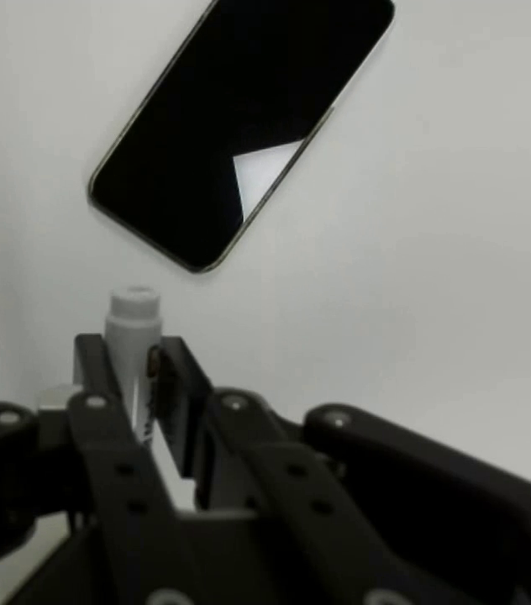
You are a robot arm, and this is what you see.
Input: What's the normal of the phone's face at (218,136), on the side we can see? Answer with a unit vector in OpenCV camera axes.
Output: [0.19, 0.00, -0.98]
